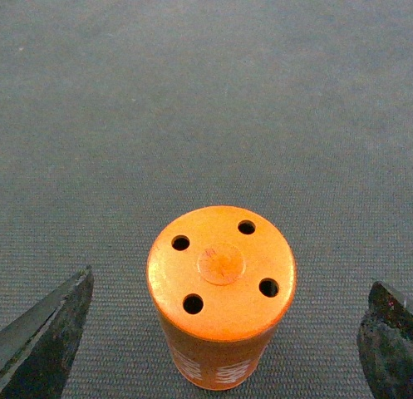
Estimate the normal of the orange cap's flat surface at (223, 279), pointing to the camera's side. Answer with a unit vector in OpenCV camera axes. [0.03, -0.61, -0.79]
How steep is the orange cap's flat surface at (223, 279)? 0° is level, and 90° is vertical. 5 deg.
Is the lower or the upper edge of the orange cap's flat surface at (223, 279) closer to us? Lower.
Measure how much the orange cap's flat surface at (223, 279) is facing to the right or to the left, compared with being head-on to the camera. 5 deg right.
